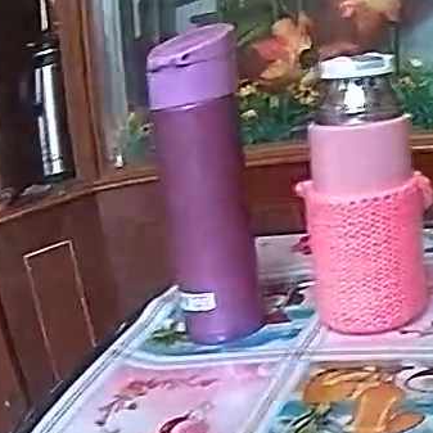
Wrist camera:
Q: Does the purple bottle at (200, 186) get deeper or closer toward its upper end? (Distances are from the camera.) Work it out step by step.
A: Ends: upper (181, 31); lower (229, 341)
Axis, lower to upper (right, down, forward): x=-0.20, y=-0.96, z=-0.21
Result: Closer
